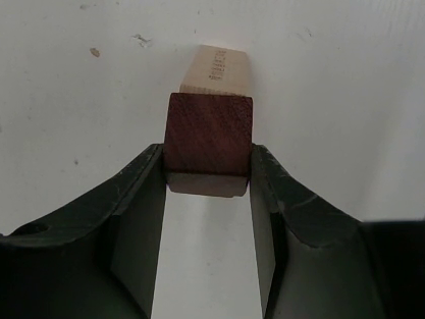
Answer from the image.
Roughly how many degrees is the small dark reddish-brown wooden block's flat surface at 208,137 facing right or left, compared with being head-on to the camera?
0°.
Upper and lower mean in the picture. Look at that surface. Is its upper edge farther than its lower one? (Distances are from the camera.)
Yes.
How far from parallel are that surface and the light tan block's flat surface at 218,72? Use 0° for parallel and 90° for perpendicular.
50°.
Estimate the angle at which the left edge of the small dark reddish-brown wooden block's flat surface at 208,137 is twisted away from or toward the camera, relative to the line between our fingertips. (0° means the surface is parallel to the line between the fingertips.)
2° toward.
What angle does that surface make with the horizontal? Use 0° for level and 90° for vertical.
40°.
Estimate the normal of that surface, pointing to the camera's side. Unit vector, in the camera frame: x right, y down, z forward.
x=0.01, y=-0.22, z=-0.98
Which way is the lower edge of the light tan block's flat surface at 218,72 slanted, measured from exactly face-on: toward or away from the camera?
Toward.
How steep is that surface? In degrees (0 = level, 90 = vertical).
90°.
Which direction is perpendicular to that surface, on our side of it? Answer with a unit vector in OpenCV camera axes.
x=0.12, y=-0.88, z=-0.46
